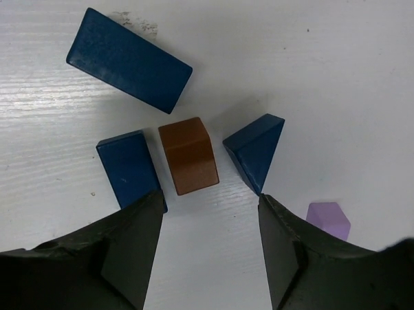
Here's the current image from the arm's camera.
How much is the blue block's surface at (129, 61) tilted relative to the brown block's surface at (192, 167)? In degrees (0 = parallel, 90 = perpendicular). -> 0°
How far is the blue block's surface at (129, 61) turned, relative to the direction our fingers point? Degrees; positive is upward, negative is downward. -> 31
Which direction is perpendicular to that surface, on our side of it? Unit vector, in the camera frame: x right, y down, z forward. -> [0.22, 0.29, -0.93]
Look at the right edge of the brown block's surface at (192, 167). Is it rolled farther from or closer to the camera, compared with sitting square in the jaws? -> Farther
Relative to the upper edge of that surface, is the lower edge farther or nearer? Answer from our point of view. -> Farther
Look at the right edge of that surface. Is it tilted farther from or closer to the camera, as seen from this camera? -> Farther
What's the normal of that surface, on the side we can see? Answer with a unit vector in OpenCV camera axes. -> [0.22, 0.29, -0.93]
